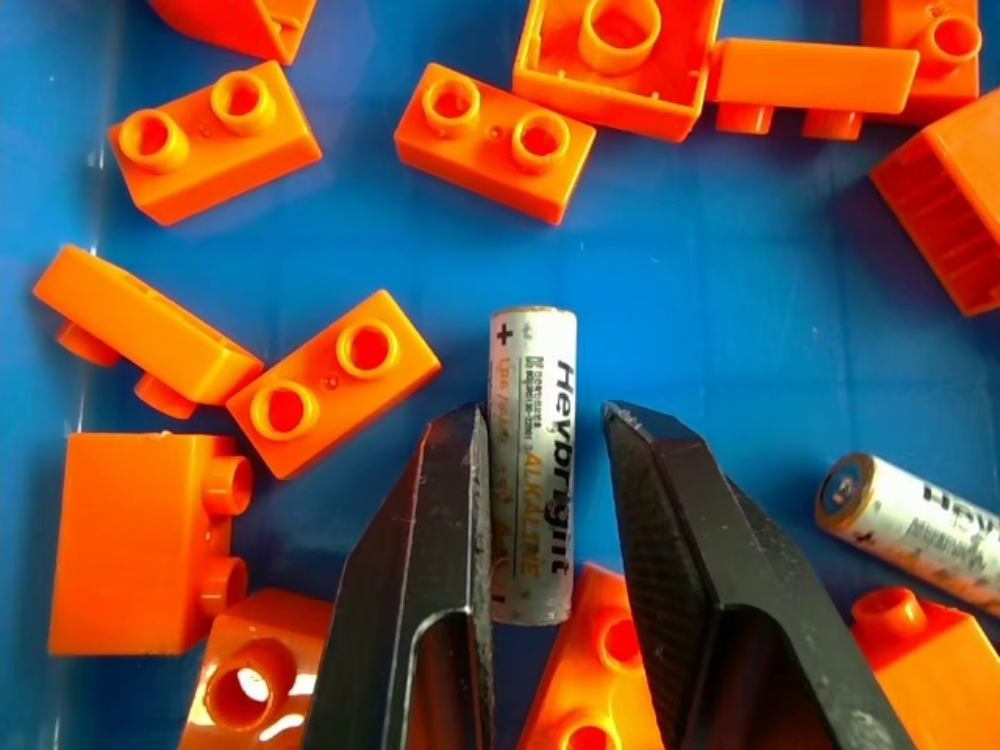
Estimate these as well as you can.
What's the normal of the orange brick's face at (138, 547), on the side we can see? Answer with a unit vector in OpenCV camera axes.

(0.03, -0.10, -0.99)

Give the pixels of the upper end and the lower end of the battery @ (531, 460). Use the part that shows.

(527, 306) and (535, 624)

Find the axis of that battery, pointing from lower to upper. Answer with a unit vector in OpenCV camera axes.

(-0.01, -0.97, 0.24)

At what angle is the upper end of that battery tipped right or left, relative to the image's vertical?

left by 1°

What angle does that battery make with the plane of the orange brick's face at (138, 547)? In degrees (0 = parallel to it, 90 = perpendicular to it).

8°

